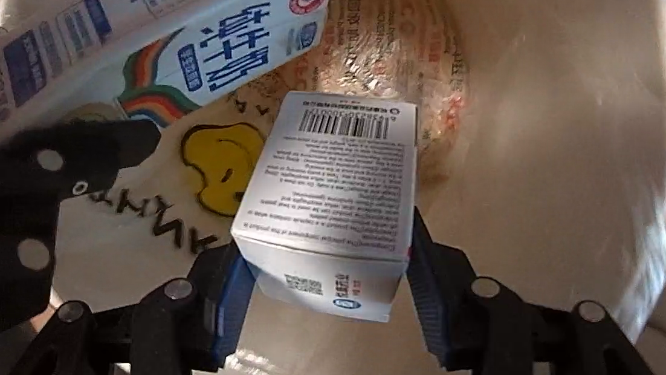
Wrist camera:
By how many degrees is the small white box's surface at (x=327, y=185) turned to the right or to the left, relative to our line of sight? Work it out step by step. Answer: Normal (right, down, forward): (-0.07, -0.51, -0.85)
Result: 6 deg left
